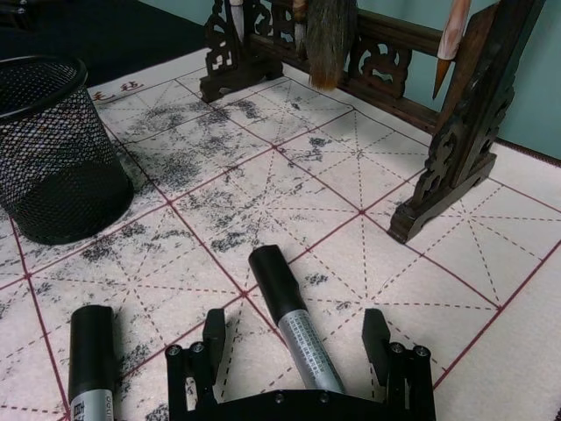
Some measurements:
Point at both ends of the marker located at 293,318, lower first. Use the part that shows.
328,400 and 262,246
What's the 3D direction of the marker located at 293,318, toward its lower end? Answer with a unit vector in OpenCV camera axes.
[0.36, 0.69, -0.63]
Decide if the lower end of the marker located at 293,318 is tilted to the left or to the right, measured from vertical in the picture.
right
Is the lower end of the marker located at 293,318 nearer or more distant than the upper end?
nearer
